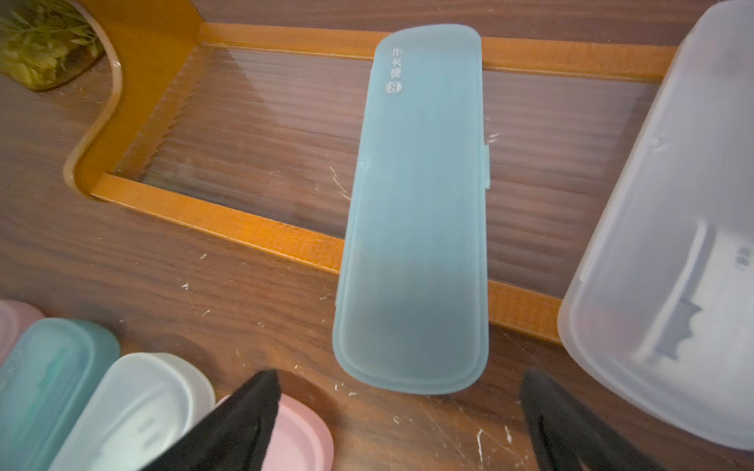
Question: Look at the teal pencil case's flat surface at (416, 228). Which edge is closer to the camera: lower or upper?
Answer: lower

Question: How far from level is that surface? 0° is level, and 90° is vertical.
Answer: 3°

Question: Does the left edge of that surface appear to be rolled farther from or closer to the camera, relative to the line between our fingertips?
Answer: farther

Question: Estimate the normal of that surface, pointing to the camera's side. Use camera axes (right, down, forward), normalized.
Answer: x=-0.24, y=-0.38, z=-0.90

